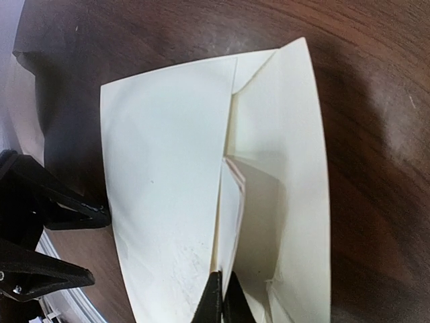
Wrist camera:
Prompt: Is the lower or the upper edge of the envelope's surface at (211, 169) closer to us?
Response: Upper.

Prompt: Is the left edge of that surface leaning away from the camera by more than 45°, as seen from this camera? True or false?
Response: False.

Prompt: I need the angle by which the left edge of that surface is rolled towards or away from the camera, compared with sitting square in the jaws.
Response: 30° away.

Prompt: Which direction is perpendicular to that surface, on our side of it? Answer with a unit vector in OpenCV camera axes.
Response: x=-0.52, y=0.14, z=-0.84

